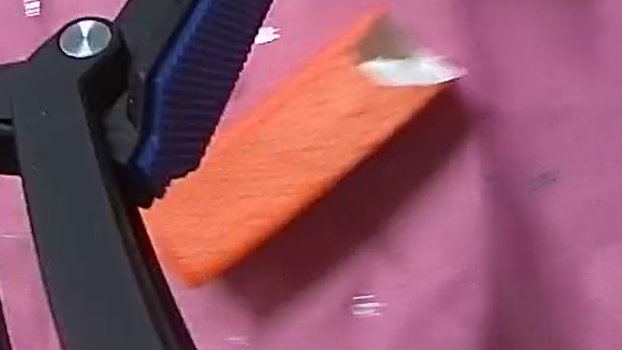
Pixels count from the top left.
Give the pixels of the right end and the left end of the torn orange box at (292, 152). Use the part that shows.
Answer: (422, 36) and (159, 260)
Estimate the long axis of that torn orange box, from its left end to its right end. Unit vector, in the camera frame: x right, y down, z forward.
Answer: x=0.73, y=-0.68, z=-0.09
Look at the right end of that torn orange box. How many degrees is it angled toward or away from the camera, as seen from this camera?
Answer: toward the camera by 5°
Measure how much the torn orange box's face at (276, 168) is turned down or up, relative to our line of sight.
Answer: up by 4°
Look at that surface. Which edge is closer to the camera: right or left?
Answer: the right edge
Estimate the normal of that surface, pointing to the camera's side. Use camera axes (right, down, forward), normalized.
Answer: x=-0.17, y=-0.05, z=-0.98
